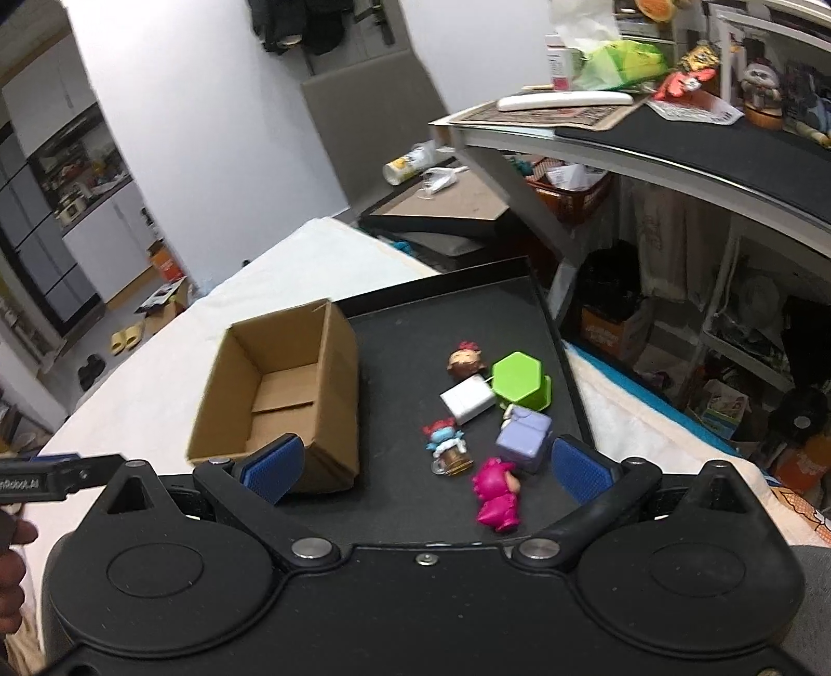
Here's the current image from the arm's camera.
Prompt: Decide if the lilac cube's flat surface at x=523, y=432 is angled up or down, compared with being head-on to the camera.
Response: up

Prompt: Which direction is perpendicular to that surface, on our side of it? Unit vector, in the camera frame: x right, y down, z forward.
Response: [-0.25, -0.64, -0.73]

